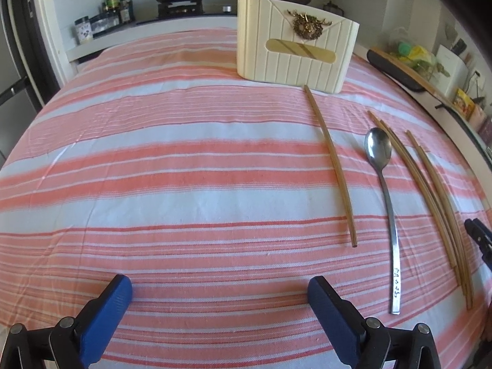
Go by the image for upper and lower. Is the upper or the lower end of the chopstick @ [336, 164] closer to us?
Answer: lower
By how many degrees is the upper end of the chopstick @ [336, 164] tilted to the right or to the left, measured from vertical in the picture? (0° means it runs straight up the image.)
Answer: 17 deg left
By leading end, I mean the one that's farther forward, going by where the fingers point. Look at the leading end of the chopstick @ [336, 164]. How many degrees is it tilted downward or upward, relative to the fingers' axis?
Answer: 46 deg up
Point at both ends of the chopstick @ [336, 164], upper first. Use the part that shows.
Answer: [304, 85] and [355, 247]
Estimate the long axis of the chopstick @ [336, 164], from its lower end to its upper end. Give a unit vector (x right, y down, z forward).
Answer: x=0.05, y=-0.78, z=0.62
